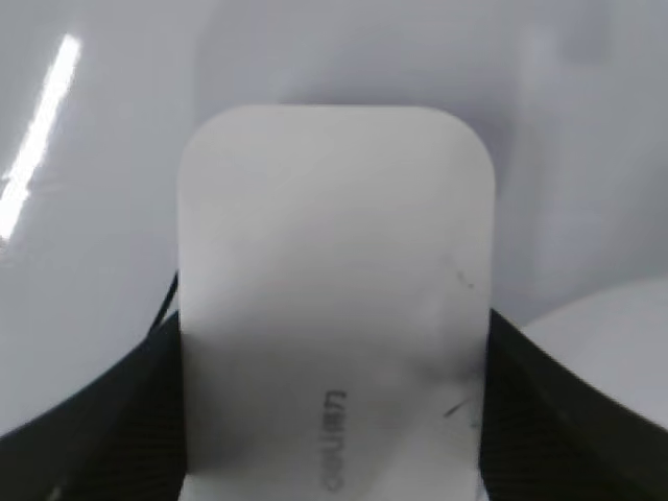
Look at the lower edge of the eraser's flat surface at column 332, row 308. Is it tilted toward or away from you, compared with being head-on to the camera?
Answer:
Away from me.
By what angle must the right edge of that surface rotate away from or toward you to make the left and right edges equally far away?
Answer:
0 degrees.
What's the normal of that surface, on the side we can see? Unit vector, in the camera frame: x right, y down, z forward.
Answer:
(0.00, 0.11, -0.99)
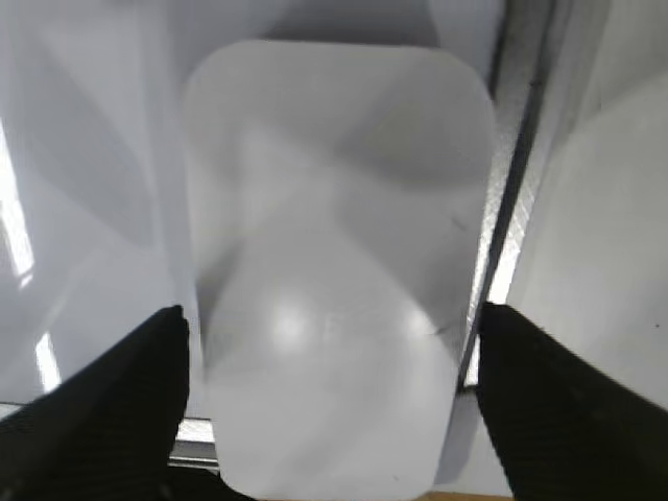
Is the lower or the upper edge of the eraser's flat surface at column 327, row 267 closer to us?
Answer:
The upper edge.
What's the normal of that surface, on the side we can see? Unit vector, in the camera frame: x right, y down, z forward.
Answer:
(-0.01, 0.52, -0.85)
